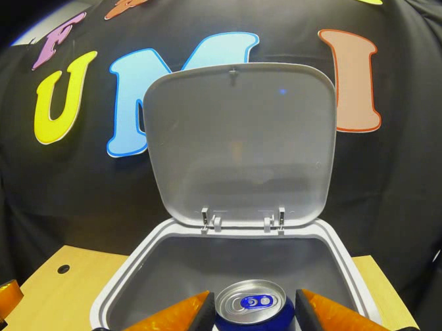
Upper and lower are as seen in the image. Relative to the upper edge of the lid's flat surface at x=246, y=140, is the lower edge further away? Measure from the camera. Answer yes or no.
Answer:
yes
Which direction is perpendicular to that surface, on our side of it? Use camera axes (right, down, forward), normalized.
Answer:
x=-0.18, y=0.35, z=-0.92
